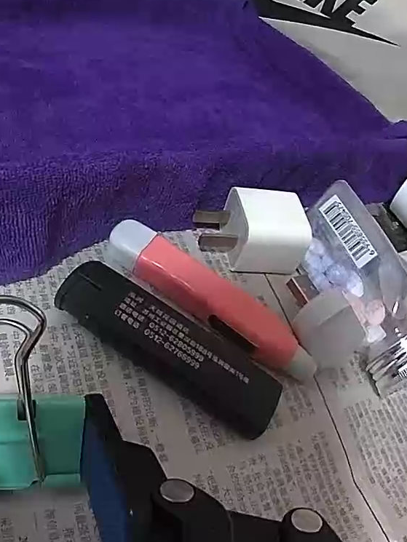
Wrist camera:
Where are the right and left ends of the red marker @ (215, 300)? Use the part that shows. (314, 374) and (112, 230)
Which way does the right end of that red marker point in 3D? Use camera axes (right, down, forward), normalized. [0.83, 0.55, -0.03]
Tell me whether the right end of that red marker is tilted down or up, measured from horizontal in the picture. down
